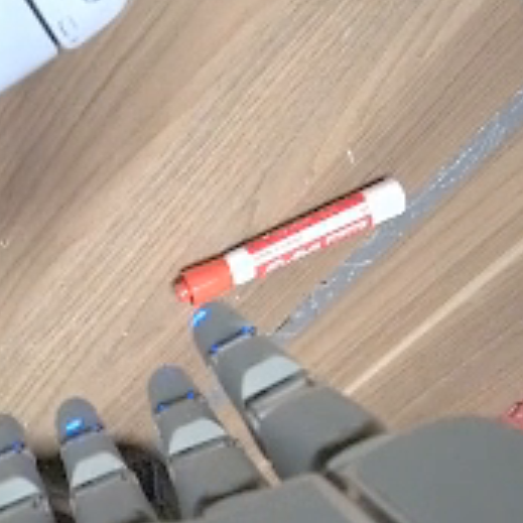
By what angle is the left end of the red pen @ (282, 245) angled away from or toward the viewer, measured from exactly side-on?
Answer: toward by 17°
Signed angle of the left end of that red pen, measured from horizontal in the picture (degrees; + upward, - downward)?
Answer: -25
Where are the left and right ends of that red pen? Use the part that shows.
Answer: (177, 295) and (402, 189)
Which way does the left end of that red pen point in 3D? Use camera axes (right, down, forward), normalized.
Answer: (-0.89, 0.38, -0.25)
